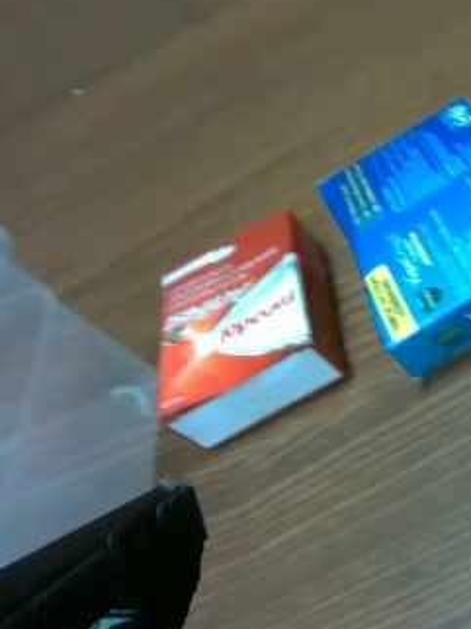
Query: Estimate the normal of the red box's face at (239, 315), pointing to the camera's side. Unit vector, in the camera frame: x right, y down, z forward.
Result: (-0.59, -0.53, -0.61)
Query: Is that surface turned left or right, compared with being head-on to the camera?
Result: left
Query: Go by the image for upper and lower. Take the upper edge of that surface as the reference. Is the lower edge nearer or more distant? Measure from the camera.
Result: nearer
